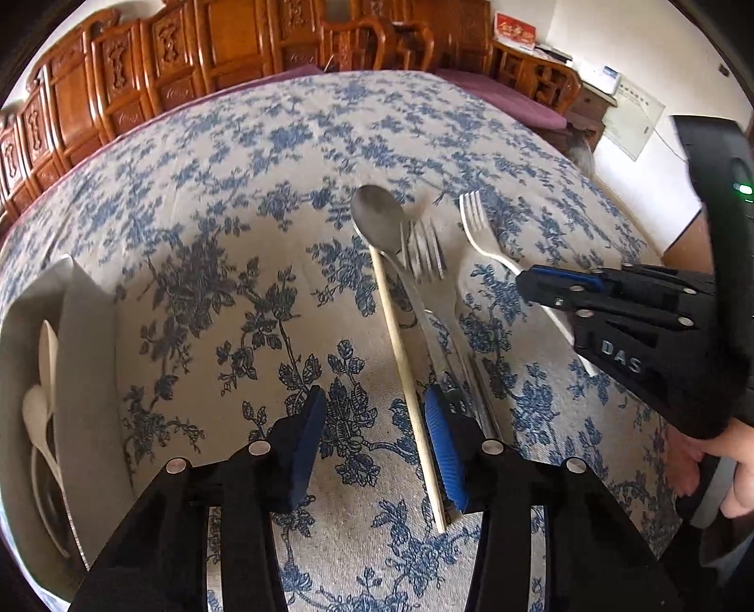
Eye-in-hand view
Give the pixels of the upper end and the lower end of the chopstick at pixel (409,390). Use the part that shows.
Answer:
(372,246) and (443,533)
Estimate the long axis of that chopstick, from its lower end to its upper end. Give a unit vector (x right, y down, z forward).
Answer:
(-0.20, -0.85, 0.49)
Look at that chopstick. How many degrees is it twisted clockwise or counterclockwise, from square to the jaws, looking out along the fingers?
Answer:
16 degrees counterclockwise.
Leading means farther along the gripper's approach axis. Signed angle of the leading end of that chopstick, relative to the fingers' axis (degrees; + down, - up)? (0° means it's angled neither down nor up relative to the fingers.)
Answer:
-47
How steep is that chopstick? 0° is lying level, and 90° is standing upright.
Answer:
0 degrees.
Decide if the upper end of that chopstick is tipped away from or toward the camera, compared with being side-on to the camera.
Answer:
Away.
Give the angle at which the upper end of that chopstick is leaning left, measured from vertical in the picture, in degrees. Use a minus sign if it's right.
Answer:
14
